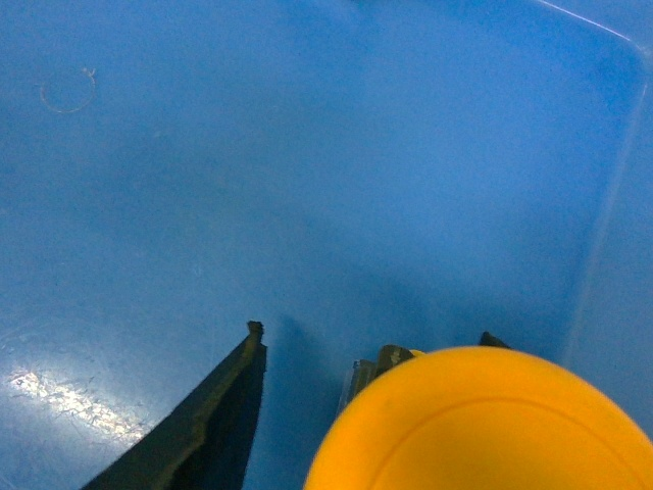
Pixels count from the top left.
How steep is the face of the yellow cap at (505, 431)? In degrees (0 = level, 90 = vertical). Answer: 22 deg
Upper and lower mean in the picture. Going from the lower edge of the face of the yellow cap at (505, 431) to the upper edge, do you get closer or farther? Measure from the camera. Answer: farther
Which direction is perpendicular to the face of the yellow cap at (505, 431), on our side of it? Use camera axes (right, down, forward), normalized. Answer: (0.02, -0.61, -0.79)
